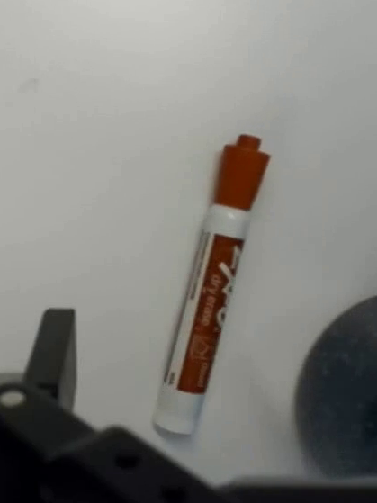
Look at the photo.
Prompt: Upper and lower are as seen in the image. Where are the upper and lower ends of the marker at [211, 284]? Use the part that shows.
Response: [249, 135] and [173, 432]

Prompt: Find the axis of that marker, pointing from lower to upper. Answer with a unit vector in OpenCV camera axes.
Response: [0.24, -0.97, -0.09]

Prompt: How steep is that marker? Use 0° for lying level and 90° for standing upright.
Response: 0 deg

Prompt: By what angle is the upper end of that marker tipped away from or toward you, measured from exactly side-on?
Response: 8 deg toward me

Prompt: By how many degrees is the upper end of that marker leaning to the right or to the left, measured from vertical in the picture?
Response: 14 deg to the right

